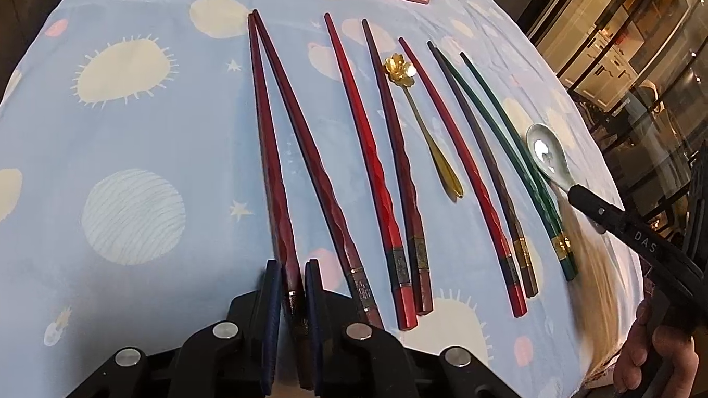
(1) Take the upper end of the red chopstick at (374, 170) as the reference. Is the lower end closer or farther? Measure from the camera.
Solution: Closer.
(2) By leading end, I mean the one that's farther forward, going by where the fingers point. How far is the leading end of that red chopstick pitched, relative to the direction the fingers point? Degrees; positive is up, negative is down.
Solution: 46
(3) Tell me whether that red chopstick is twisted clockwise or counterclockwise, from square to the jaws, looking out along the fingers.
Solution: Counterclockwise.
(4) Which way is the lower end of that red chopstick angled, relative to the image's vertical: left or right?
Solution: Right.
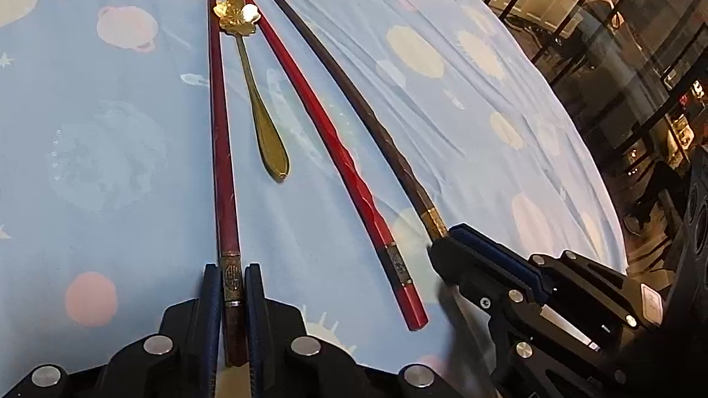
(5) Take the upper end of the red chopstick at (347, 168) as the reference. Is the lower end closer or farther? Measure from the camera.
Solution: Closer.
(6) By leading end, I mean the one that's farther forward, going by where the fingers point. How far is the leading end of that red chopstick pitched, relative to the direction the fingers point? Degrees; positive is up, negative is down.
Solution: 48
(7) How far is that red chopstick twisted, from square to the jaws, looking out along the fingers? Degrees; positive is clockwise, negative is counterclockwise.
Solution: -25
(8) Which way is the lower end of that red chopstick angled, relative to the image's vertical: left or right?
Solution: Right.
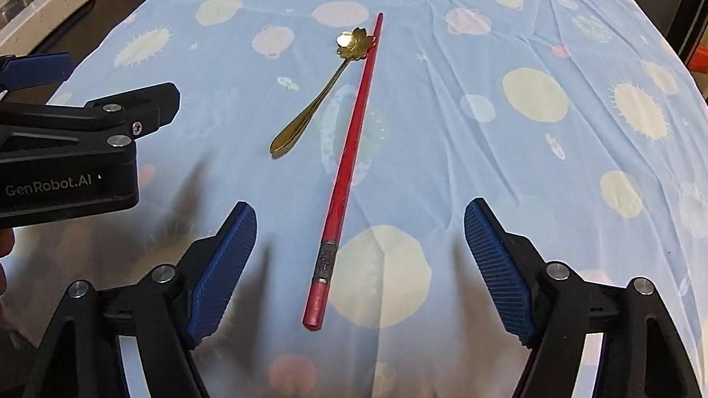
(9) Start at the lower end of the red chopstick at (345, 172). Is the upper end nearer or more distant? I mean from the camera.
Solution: More distant.
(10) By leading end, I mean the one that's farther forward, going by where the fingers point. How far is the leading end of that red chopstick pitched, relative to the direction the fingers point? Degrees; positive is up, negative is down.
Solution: 32
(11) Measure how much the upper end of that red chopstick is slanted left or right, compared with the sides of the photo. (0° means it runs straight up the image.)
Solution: Right by 13°.
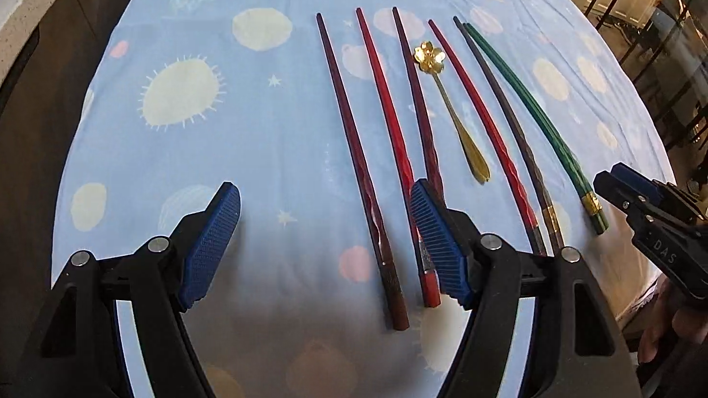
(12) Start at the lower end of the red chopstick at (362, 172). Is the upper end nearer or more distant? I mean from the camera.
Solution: More distant.
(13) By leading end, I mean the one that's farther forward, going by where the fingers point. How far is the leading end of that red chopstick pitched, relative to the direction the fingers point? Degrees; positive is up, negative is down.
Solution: 40
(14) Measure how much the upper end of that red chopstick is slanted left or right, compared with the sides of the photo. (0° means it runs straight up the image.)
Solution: Left by 15°.
